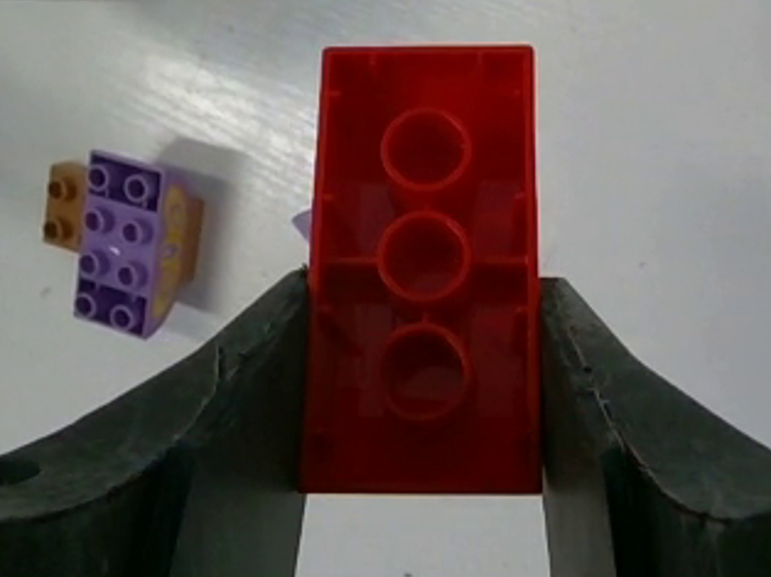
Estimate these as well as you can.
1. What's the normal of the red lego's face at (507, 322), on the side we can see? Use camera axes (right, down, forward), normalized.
[-0.13, -0.23, -0.97]
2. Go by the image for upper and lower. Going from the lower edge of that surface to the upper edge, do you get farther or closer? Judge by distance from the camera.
farther
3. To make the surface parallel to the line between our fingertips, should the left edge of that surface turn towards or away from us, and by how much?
turn it towards us by 3 degrees
